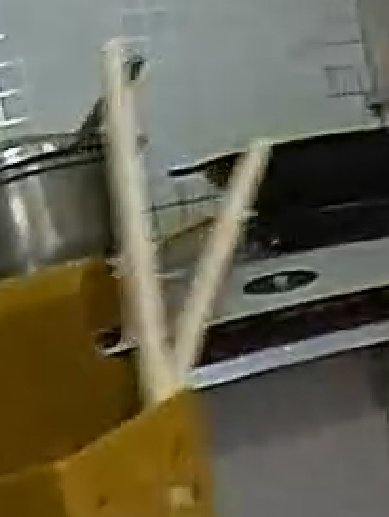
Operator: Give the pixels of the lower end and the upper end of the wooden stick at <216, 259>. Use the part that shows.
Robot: <174, 382> and <261, 138>
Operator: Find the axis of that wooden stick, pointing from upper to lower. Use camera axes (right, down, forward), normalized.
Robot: x=-0.27, y=0.92, z=-0.27
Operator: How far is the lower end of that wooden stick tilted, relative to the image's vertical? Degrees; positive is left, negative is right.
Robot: 20
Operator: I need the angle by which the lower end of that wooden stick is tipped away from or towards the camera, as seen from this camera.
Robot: towards by 16°
